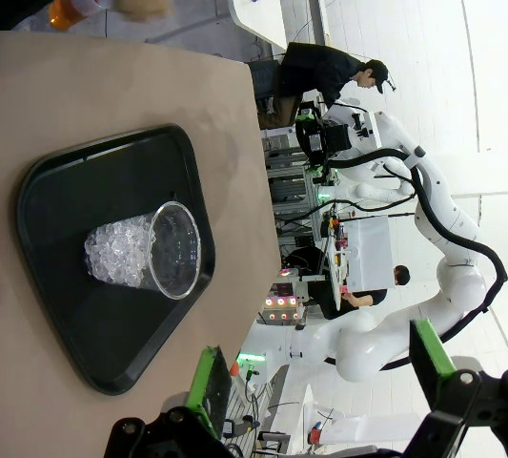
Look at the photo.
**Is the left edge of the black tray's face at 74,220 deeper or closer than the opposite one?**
closer

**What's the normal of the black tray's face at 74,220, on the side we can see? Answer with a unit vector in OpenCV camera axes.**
(0.93, -0.05, -0.35)

